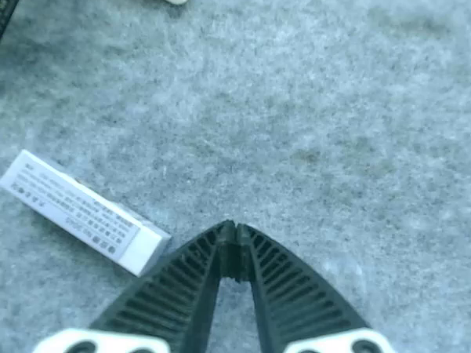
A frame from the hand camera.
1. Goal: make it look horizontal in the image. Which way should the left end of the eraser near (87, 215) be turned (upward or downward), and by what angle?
Turn it down by 32 deg.
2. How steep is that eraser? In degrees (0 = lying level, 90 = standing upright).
0 deg.
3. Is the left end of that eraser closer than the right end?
No.
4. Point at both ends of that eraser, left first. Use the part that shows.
(8, 165) and (157, 259)
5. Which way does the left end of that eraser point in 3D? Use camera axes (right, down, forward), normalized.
[-0.85, -0.51, 0.12]
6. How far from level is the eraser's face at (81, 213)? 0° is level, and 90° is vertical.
2 deg.
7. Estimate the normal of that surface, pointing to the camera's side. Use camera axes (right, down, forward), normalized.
[-0.06, -0.13, -0.99]
